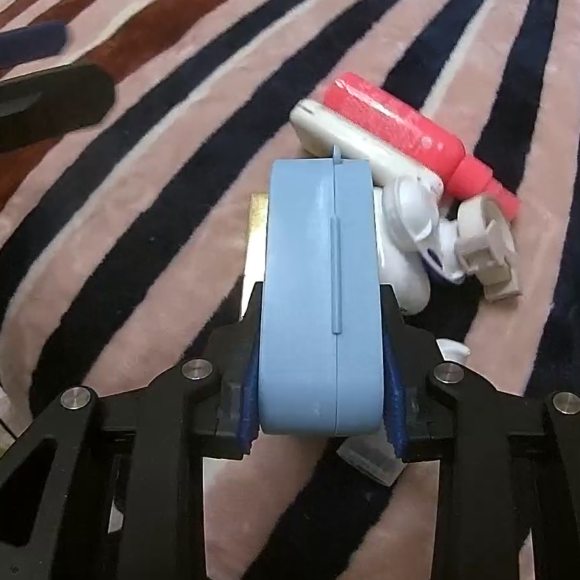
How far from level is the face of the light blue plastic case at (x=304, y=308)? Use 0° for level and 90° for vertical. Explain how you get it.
Normal (right, down, forward): x=-0.05, y=-0.26, z=-0.96
Up: x=-0.08, y=-0.35, z=-0.93
Result: 6°

